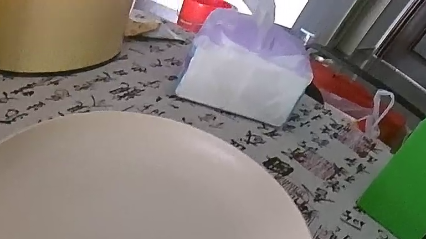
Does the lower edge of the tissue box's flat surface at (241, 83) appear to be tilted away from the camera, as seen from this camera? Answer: Yes.
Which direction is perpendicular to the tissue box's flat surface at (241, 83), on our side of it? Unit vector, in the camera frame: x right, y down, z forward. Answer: x=-0.07, y=0.43, z=-0.90
